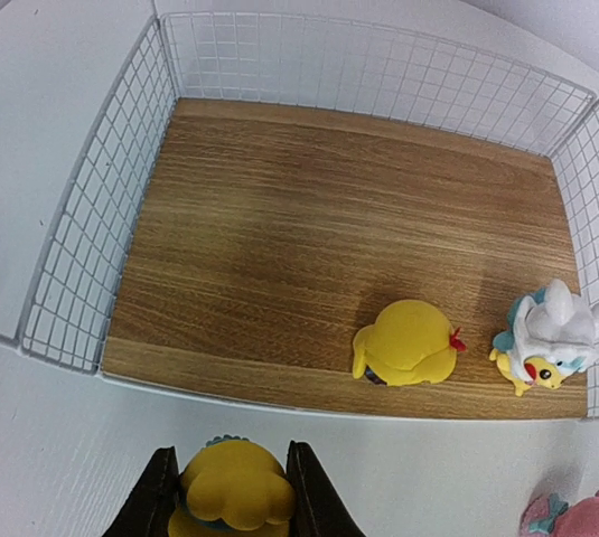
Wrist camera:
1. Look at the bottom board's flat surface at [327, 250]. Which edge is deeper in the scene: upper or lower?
upper
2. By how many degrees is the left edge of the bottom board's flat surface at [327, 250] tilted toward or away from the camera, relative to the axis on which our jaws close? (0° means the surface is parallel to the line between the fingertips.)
away by 4 degrees
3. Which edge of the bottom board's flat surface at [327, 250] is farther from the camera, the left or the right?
right
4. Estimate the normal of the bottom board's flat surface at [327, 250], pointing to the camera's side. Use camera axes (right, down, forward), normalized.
x=0.09, y=-0.37, z=-0.93
